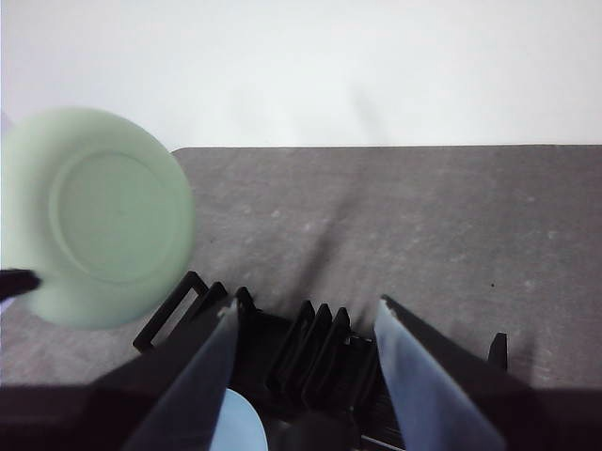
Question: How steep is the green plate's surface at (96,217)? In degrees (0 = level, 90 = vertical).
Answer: 78°.

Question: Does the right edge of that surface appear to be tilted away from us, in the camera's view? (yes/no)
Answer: Yes.

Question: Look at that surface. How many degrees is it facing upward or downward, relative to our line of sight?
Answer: 8° up.

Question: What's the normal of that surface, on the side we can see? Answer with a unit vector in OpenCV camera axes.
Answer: x=0.80, y=-0.10, z=-0.59

